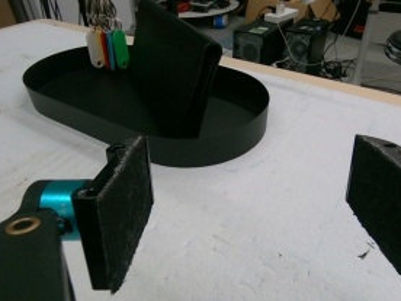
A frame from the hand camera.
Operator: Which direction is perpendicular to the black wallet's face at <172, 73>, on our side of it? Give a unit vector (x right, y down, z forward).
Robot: [-0.87, -0.06, -0.49]
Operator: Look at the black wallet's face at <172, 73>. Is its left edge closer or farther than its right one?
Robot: farther
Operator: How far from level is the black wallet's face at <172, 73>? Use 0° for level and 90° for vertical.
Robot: 68 degrees
